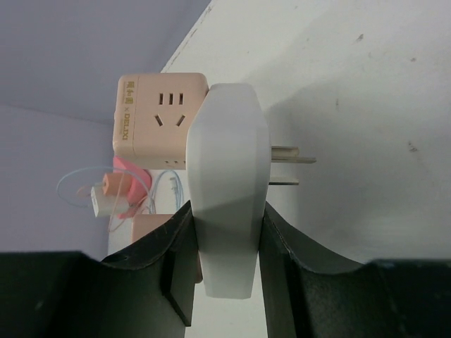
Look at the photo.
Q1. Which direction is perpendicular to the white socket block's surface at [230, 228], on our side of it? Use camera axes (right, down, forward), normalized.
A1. x=-0.03, y=0.61, z=-0.79

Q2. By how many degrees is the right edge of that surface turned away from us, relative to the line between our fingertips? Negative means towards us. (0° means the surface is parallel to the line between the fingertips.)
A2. -1

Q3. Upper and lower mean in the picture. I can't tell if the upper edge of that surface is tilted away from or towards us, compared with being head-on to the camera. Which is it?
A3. Towards

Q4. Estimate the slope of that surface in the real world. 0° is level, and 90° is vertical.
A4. 68 deg

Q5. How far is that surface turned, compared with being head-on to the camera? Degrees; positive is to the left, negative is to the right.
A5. 2

